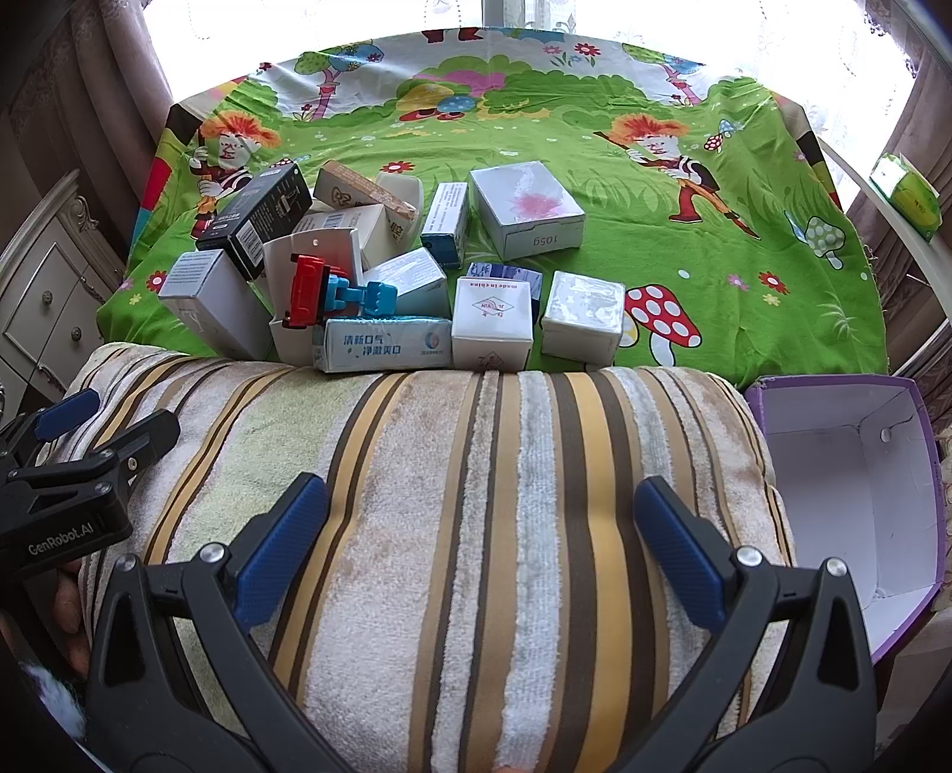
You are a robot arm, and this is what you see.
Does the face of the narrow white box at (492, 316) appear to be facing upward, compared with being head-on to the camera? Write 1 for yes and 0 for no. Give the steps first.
Normal (right, down, forward): x=0.01, y=-0.44, z=-0.90
Result: 1
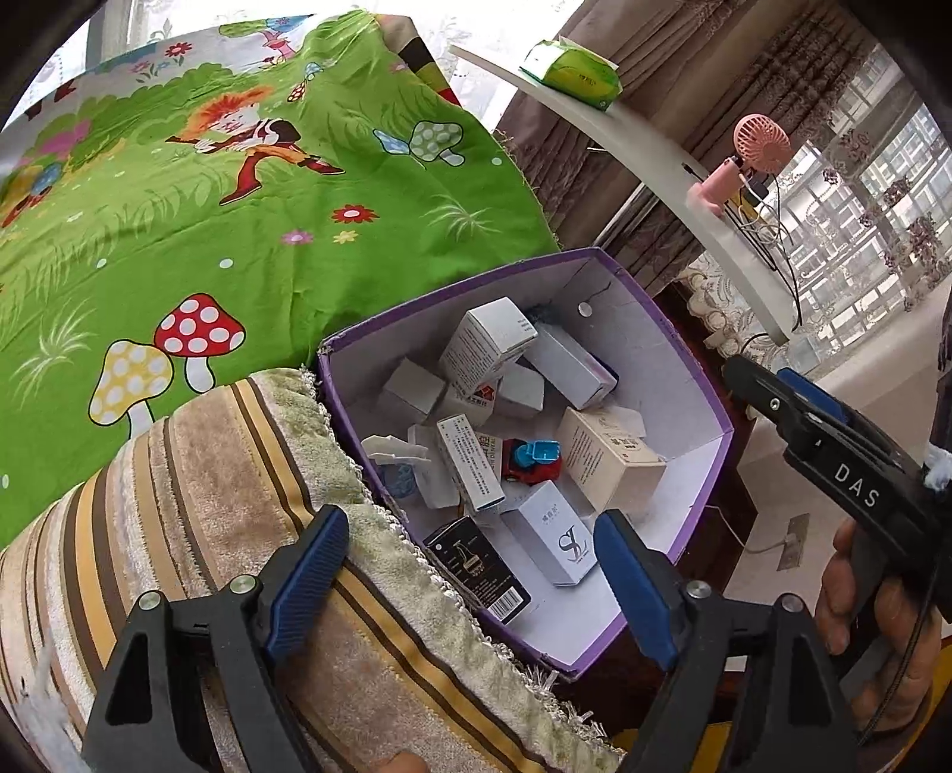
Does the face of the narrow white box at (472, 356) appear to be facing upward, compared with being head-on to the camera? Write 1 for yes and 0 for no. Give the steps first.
Normal (right, down, forward): x=-0.67, y=0.45, z=-0.59
Result: 0
